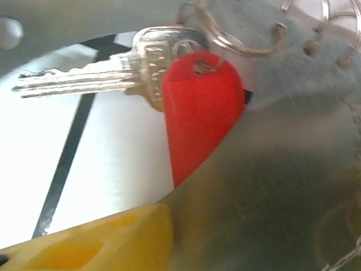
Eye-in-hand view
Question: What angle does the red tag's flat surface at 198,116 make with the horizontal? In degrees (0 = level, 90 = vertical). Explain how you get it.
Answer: Normal (right, down, forward): (-0.19, 0.22, -0.96)
Up: (-0.26, 0.13, -0.96)
Result: 6°.

